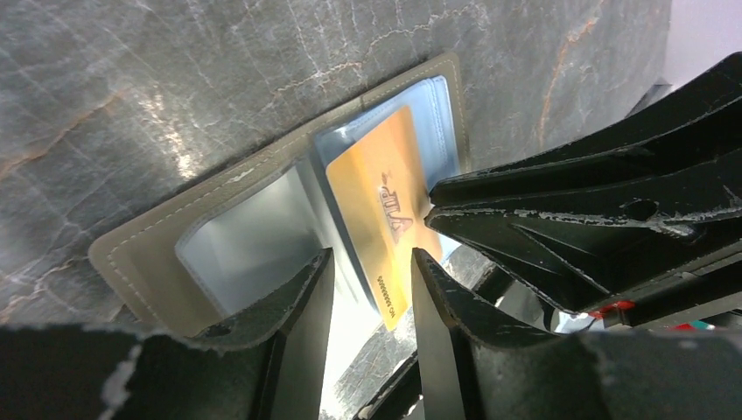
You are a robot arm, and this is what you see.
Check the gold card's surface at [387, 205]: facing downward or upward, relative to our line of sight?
down
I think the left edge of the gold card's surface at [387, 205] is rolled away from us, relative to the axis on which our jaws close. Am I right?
no
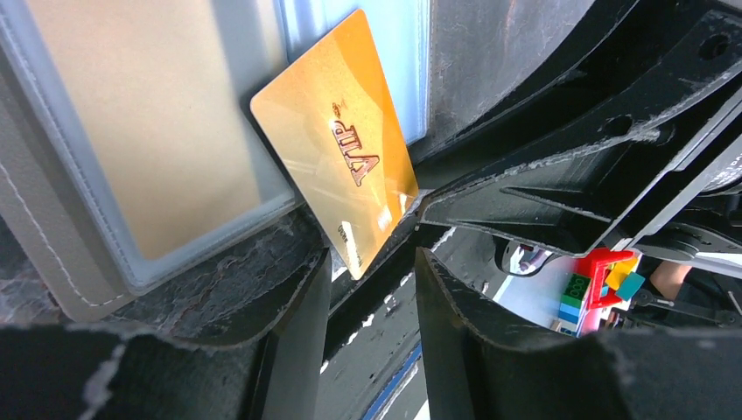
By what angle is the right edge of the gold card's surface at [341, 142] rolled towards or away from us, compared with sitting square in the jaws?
50 degrees away
